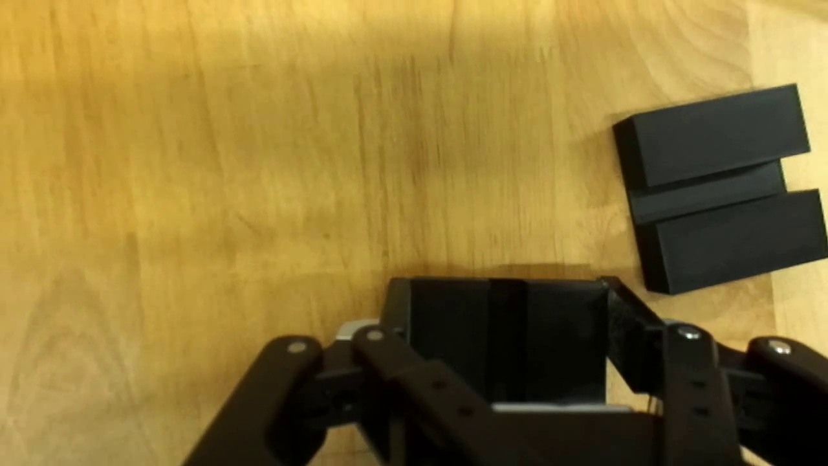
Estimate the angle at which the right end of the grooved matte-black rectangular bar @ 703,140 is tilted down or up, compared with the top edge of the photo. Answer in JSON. {"direction": "up", "degrees": 12}
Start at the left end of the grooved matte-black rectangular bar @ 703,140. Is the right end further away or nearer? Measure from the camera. further away
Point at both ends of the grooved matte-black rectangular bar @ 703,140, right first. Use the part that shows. 805,118 and 619,159
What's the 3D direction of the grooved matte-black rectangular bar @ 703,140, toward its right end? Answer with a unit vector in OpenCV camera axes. [0.97, -0.22, 0.09]
